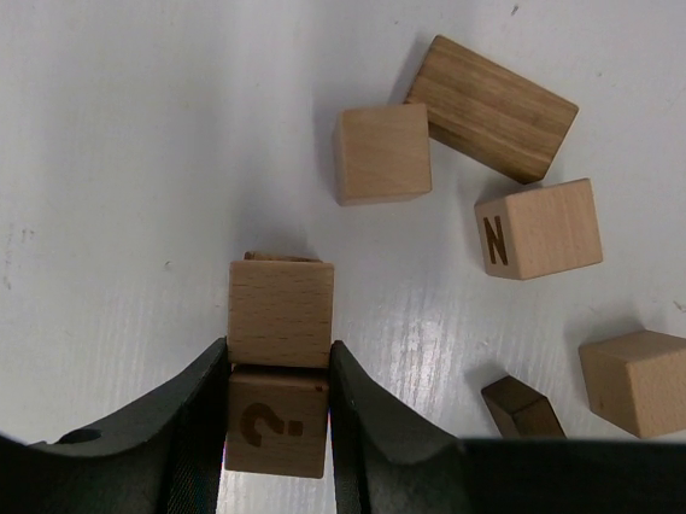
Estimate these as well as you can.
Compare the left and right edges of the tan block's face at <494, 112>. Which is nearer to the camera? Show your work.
Normal (right, down, forward): (0.09, 0.03, -1.00)
Result: Left.
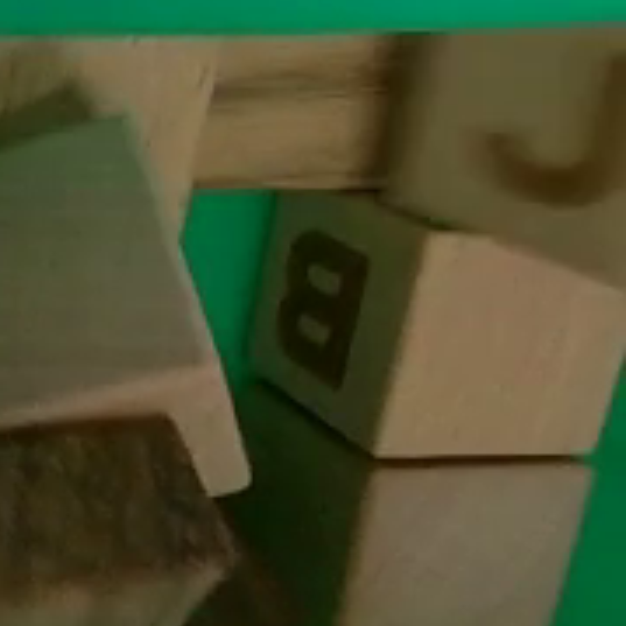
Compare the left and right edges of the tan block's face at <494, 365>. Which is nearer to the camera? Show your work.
Normal (right, down, forward): (0.46, 0.37, -0.81)
Result: Left.
